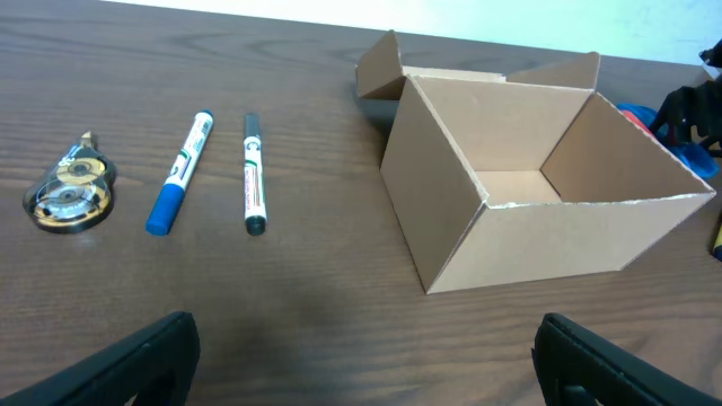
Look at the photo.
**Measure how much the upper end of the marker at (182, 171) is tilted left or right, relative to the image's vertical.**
Right by 24 degrees

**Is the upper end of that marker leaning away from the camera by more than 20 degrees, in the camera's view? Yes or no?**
Yes

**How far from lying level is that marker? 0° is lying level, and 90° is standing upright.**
1 degree

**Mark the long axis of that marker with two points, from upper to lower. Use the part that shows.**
(209, 111) and (154, 235)

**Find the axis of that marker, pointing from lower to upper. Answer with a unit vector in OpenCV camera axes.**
(-0.03, -0.74, 0.67)

